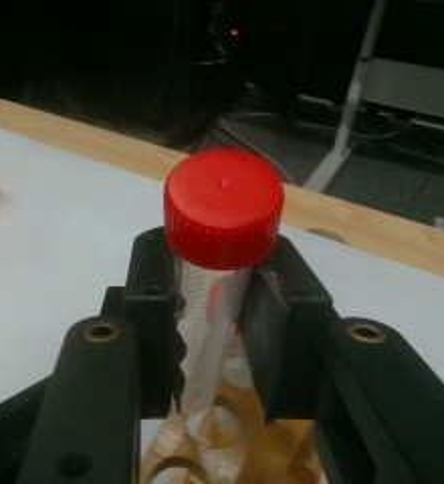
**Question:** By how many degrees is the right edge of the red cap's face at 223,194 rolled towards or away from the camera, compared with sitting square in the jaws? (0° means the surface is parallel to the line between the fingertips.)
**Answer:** 1 deg towards

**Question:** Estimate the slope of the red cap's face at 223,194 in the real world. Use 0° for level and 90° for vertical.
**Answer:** 19 deg

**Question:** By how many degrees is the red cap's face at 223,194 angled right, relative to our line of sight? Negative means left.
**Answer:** 7

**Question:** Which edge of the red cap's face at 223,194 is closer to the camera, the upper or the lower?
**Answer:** Lower

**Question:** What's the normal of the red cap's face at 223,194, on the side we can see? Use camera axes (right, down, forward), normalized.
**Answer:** x=0.10, y=-0.51, z=-0.85

